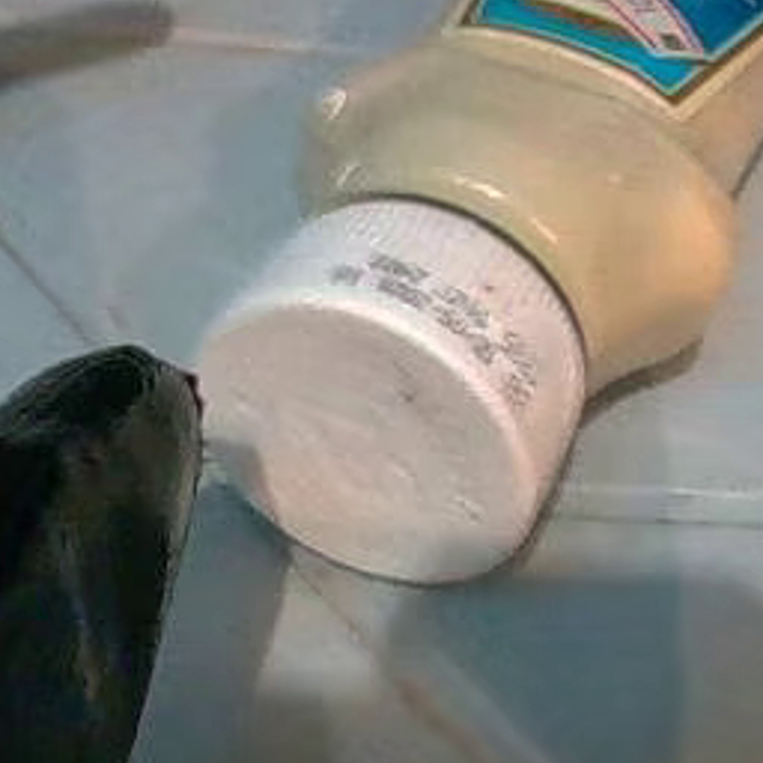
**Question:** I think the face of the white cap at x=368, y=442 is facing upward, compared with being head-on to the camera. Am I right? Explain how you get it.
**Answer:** Normal (right, down, forward): (-0.37, 0.51, -0.77)
Result: no

